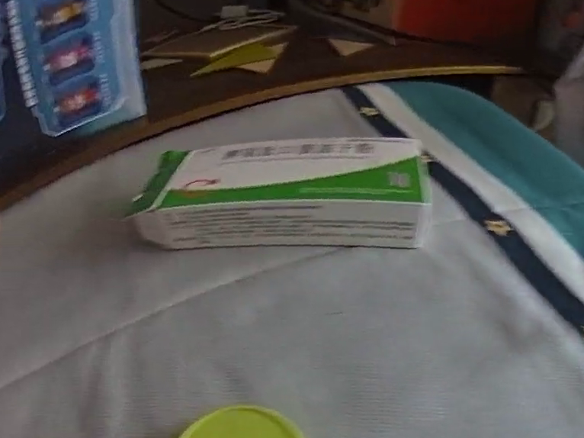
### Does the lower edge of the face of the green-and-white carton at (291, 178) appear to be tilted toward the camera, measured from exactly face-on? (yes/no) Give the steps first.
Normal (right, down, forward): x=-0.08, y=-0.80, z=-0.59
Result: Yes.

